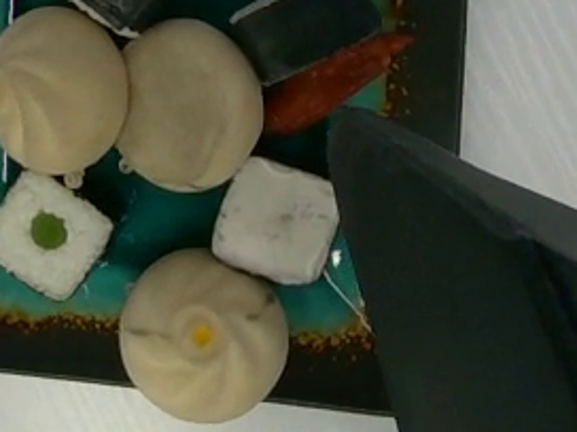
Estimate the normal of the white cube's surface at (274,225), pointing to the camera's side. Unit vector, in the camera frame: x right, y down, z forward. (-0.01, 0.30, -0.95)
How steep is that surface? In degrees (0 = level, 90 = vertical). 1 deg
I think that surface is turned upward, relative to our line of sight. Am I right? no
